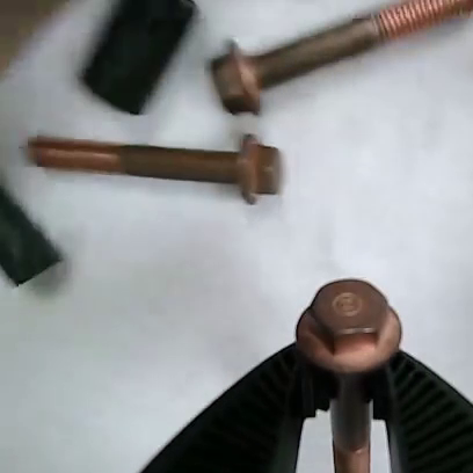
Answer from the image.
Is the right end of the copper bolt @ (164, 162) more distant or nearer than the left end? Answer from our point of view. nearer
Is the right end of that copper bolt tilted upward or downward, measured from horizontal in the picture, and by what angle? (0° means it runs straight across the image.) 4 deg down
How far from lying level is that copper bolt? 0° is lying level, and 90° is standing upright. 3 deg
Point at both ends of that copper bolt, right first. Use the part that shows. (280, 172) and (28, 152)
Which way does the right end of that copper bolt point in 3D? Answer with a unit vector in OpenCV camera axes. [0.96, 0.07, -0.29]
